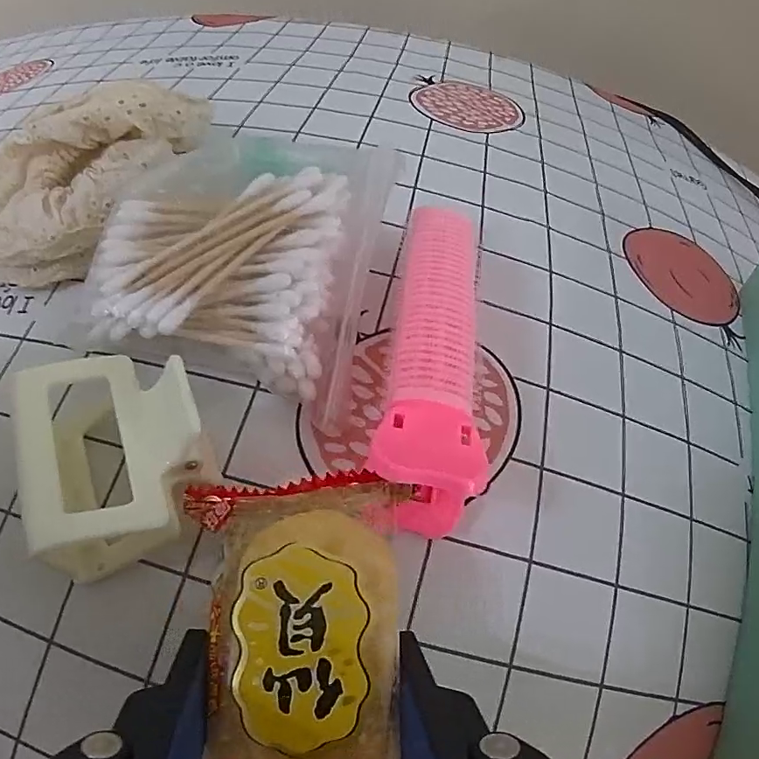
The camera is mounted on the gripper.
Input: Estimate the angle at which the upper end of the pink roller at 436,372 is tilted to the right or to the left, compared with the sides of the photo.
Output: 4 degrees right
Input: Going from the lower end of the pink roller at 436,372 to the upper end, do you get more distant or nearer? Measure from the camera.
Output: More distant
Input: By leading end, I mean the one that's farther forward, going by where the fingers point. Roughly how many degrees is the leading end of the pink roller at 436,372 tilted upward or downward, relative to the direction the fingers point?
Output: 53 degrees up
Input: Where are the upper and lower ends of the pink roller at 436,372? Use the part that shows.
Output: 442,207 and 420,538
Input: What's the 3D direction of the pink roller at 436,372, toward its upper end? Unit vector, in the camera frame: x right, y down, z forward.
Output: x=0.12, y=-0.80, z=0.59
